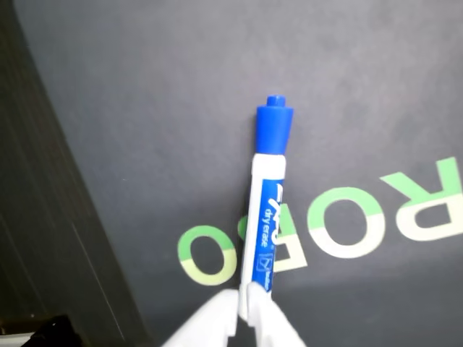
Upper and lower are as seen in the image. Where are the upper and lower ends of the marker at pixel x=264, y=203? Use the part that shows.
x=274, y=95 and x=253, y=321
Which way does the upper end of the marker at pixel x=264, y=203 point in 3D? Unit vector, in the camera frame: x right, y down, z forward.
(0.06, -0.98, -0.17)
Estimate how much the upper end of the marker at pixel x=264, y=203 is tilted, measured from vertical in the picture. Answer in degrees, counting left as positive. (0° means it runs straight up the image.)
-5
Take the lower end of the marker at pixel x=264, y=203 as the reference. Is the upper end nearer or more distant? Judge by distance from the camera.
Nearer.
